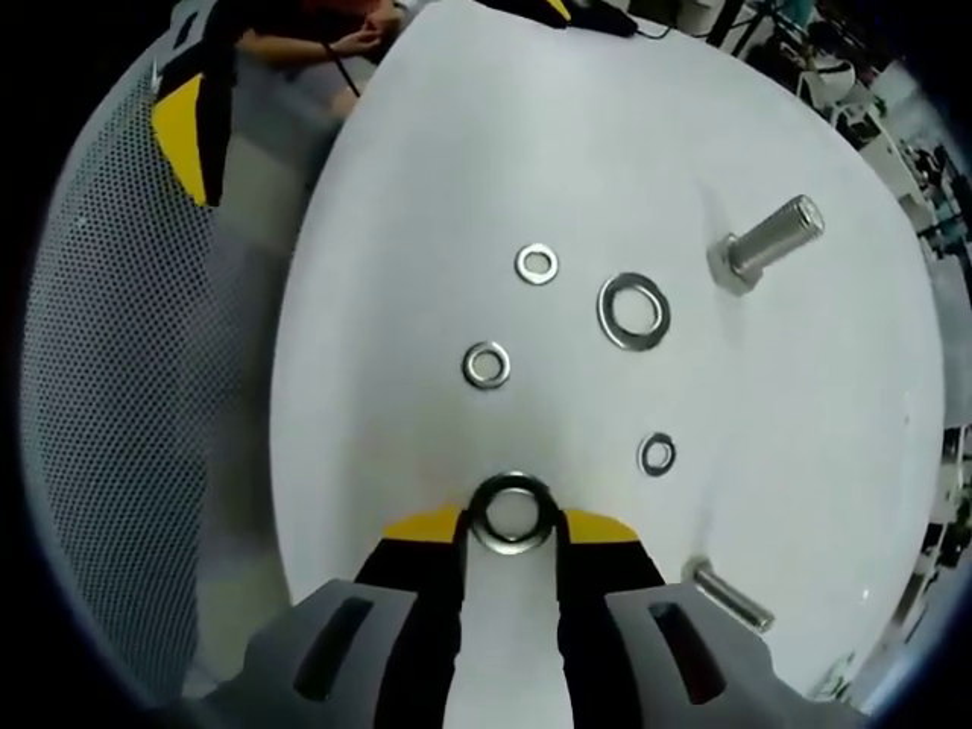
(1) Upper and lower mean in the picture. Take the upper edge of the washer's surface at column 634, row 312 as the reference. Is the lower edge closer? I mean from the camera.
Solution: Yes
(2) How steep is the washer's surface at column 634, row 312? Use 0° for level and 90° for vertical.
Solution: 0°
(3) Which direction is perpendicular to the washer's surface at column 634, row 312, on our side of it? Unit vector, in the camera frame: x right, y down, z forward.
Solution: [-0.04, -0.12, -0.99]
